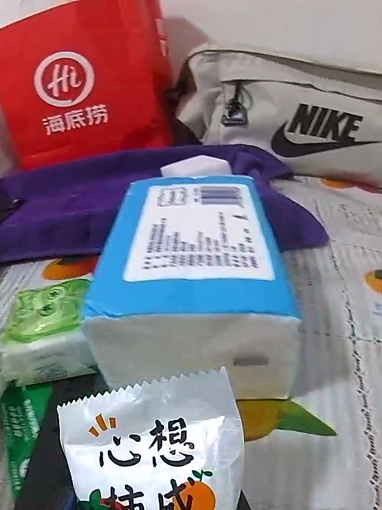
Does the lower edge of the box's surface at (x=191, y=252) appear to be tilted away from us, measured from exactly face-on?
no
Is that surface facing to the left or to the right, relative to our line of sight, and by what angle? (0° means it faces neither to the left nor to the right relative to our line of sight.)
7° to the left
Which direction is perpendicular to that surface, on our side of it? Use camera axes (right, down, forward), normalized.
x=-0.07, y=-0.84, z=-0.53
